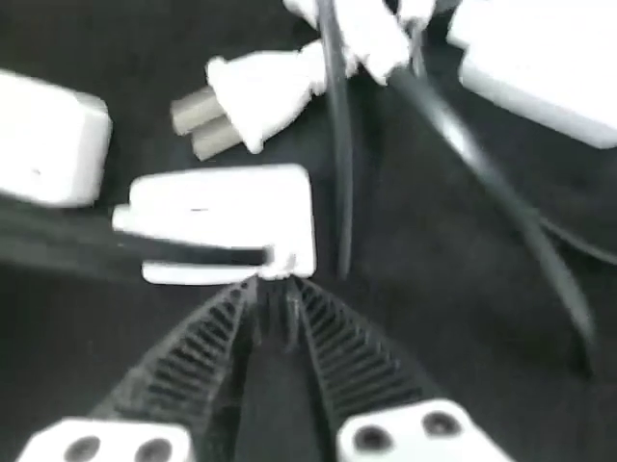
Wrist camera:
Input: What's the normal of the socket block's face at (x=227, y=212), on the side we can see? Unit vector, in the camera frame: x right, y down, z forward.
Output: (-0.09, 0.05, -0.99)
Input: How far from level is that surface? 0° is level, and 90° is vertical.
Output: 6 degrees
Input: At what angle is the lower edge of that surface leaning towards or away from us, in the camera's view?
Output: away from us by 1 degree
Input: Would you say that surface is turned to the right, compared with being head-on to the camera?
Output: no
